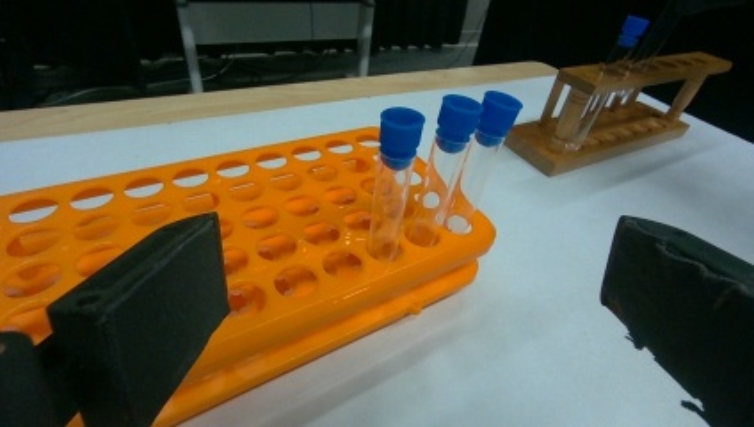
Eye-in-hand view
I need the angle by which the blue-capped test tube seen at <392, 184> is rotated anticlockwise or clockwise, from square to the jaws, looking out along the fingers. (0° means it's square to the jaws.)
6 degrees clockwise.
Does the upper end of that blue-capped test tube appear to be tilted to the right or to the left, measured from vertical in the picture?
Right.
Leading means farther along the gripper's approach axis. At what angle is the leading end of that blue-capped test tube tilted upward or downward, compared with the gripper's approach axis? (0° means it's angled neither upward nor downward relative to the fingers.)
65 degrees down.
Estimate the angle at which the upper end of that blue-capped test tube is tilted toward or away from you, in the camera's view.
41 degrees toward.
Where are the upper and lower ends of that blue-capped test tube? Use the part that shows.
<404, 107> and <380, 259>
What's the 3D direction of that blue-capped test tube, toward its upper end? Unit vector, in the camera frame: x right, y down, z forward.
[0.10, -0.72, -0.69]
